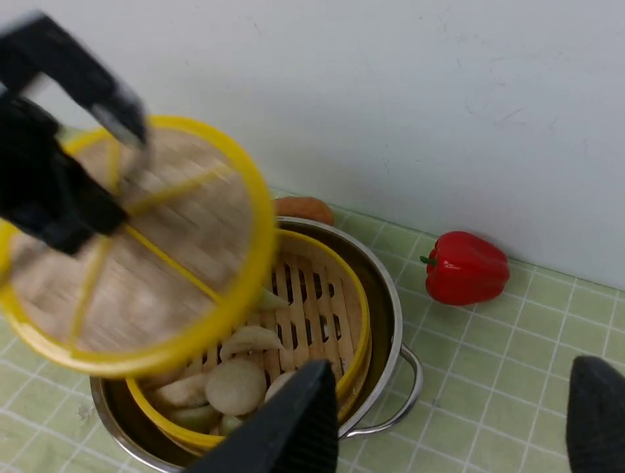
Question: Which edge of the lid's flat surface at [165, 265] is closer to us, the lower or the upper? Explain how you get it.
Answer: Normal (right, down, forward): [-0.14, -0.51, -0.85]
Result: lower

